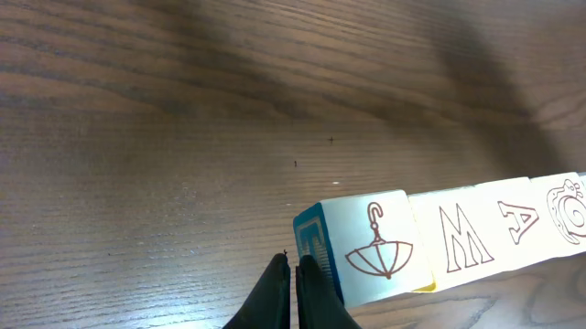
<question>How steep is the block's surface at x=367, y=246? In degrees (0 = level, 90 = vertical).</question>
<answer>18°</answer>
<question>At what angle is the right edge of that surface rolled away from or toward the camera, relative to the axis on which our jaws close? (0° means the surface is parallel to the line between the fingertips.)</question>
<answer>away from the camera by 15°</answer>
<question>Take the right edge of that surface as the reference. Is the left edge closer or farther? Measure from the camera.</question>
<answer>closer</answer>
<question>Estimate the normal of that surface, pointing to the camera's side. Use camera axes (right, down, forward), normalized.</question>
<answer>(0.25, -0.39, -0.88)</answer>
